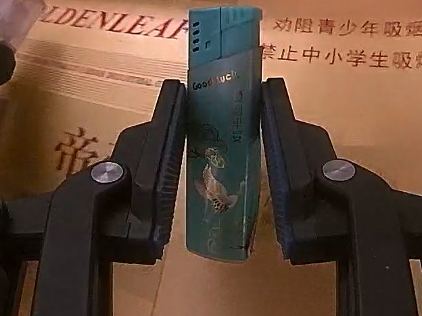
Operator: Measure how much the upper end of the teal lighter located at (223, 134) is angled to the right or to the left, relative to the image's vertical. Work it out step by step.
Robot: Ends: upper (226, 5); lower (219, 261)
Result: To the right by 2 degrees
